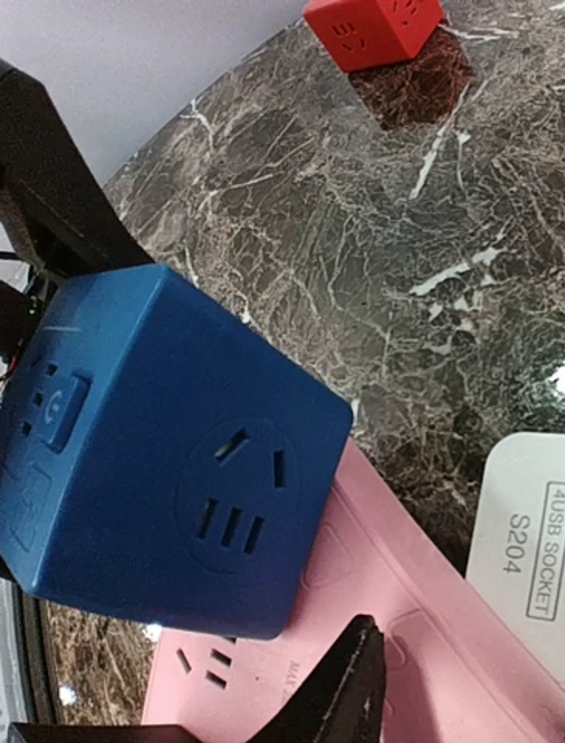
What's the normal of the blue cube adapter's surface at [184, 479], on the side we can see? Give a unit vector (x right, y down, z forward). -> x=0.68, y=0.10, z=-0.73
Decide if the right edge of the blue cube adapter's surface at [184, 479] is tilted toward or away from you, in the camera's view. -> Away
